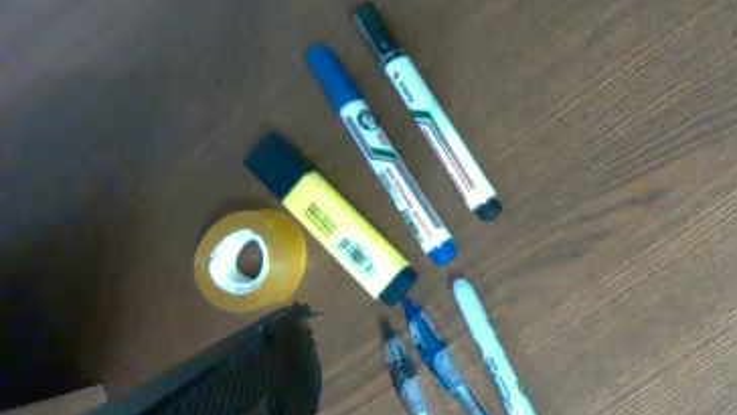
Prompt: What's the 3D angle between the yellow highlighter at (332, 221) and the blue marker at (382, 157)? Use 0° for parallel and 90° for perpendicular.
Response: 13°

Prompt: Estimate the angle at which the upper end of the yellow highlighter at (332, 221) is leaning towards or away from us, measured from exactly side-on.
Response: away from us by 20°

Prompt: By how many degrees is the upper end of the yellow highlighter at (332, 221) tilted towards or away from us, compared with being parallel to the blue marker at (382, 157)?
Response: away from us by 5°

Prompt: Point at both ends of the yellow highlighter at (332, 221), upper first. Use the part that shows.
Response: (255, 143) and (405, 295)

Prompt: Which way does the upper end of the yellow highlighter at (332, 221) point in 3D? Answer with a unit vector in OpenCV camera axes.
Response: [-0.65, -0.69, 0.32]

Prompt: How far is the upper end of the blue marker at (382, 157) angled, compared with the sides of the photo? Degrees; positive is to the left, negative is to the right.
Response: 32

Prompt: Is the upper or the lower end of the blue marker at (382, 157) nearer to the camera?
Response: the lower end

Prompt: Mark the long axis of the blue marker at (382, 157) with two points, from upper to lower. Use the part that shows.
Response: (313, 47) and (449, 262)

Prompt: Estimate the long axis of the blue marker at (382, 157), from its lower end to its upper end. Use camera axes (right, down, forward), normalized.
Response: [-0.50, -0.83, 0.25]

